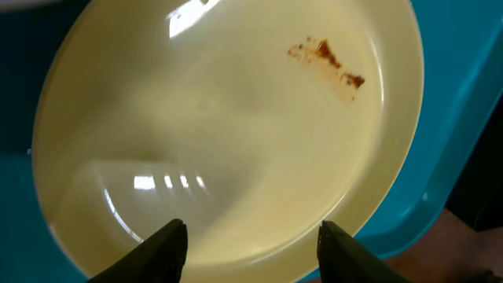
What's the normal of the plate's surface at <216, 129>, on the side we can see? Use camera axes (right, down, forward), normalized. (0.40, 0.35, -0.85)
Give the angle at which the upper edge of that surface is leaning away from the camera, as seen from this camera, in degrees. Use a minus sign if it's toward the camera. -19
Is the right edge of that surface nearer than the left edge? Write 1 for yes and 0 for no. 0
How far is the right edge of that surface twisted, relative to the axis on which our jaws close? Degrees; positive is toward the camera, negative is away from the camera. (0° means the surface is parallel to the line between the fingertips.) -24
